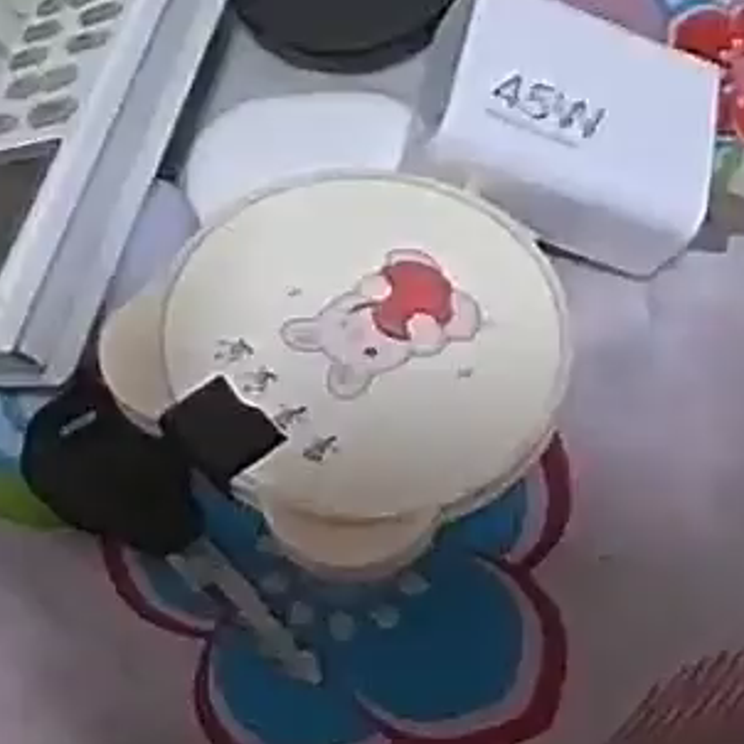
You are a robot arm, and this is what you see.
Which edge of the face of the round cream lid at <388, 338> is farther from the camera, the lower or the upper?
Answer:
upper
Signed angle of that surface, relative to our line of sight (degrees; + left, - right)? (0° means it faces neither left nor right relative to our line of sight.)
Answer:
2
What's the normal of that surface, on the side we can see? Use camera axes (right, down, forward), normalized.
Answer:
[-0.04, -0.42, -0.91]
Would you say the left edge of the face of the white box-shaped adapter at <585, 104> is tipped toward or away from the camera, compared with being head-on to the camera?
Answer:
toward
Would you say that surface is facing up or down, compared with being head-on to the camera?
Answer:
up
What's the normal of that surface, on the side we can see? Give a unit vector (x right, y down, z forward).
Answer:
[0.35, -0.34, -0.88]
